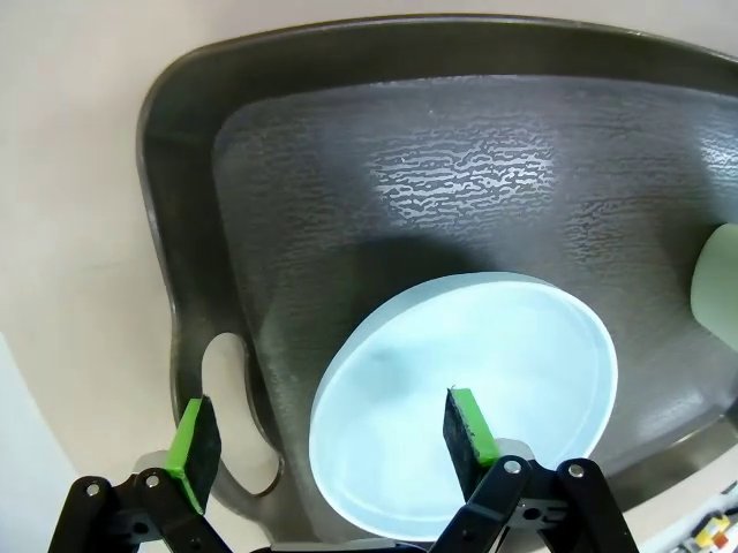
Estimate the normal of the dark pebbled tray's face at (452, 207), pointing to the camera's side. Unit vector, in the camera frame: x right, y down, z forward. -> [0.13, 0.32, -0.94]
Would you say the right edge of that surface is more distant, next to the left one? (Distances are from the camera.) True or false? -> True.
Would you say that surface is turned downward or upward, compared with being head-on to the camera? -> Downward.
